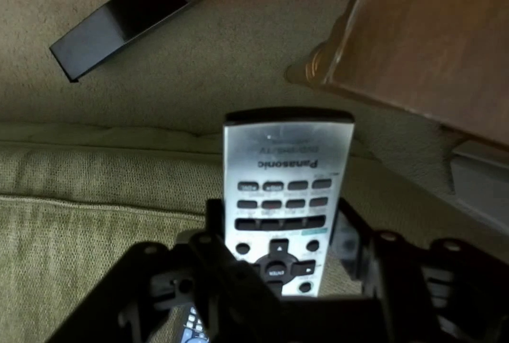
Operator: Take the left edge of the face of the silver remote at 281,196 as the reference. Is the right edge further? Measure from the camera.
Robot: yes
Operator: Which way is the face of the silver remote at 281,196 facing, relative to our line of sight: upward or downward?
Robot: down
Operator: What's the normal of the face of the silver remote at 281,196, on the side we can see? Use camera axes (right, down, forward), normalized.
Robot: [0.17, 0.39, -0.91]
